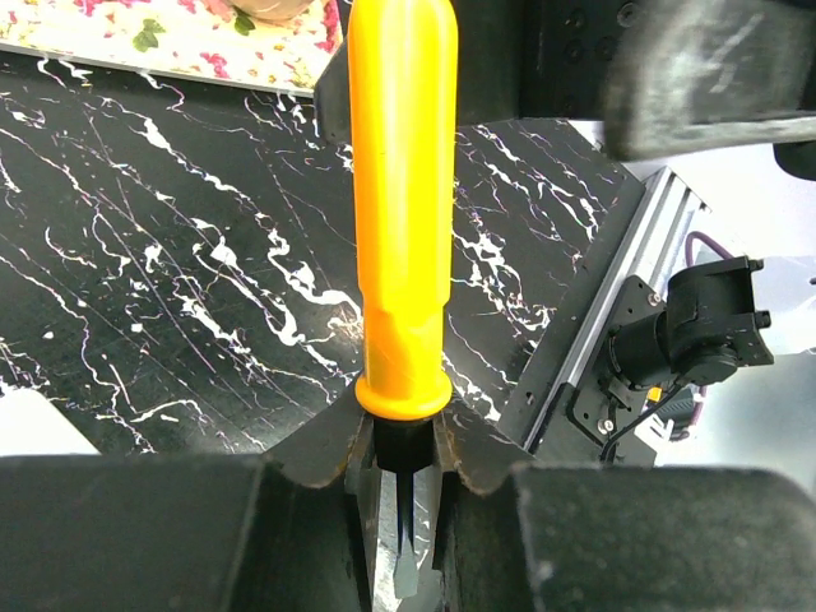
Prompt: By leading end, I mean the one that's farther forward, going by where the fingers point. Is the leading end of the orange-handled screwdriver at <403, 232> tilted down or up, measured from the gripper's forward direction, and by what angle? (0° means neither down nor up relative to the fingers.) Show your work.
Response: Ends: upper <405, 0>; lower <402, 437>
Axis, lower to upper (right, down, forward): (0.01, -0.91, -0.41)
Fingers: (0.01, -0.76, 0.66)
Result: up by 65 degrees

